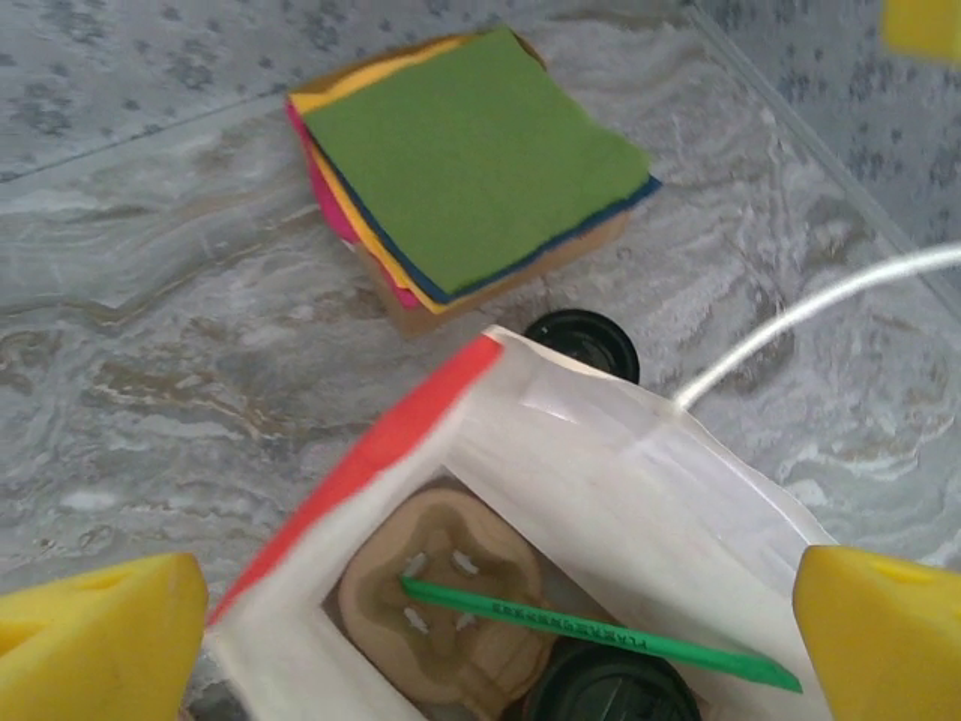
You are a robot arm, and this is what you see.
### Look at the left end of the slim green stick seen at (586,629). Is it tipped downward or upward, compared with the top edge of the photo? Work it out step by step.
Ends: left (400,585); right (801,679)
Result: up

